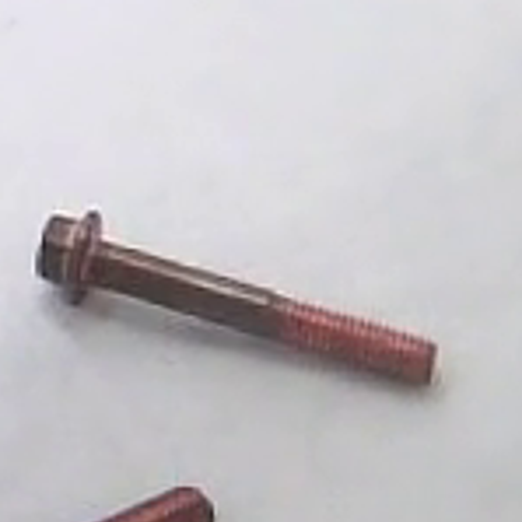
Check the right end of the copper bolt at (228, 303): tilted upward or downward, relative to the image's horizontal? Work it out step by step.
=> Ends: right (434, 366); left (39, 245)
Result: Down
